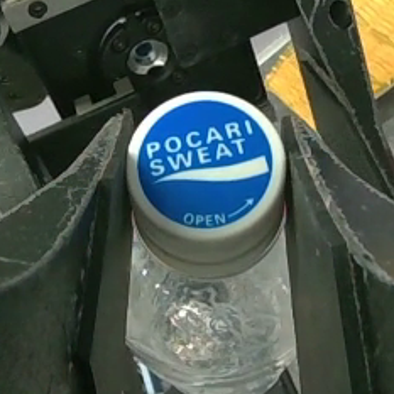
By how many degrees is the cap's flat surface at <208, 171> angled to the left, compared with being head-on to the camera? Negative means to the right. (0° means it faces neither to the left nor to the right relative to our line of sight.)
-1
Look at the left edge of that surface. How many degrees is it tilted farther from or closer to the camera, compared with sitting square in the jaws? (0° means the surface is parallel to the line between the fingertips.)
Closer by 2 degrees.
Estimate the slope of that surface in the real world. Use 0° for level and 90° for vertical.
39 degrees.
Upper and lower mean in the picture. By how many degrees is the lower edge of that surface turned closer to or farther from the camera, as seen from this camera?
Closer by 18 degrees.
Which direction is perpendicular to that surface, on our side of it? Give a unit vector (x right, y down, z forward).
(0.00, -0.27, -0.96)
